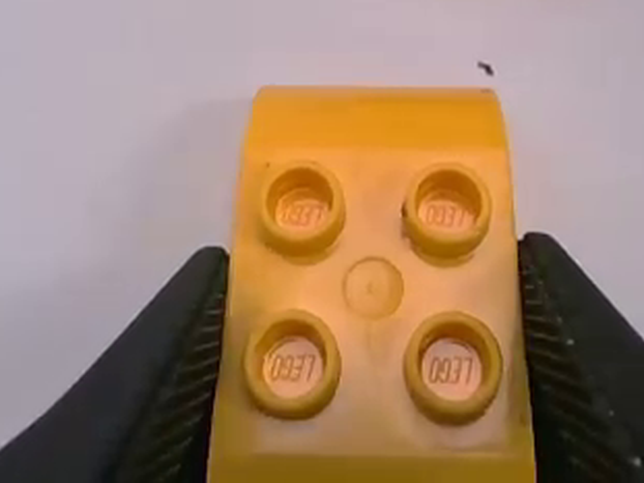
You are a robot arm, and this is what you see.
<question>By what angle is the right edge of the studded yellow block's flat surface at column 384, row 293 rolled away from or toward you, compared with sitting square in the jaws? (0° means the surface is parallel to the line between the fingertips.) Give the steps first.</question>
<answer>Normal (right, down, forward): (-0.05, -0.28, -0.96)
Line between the fingertips: (1.00, 0.00, -0.06)
Result: 0 degrees.</answer>
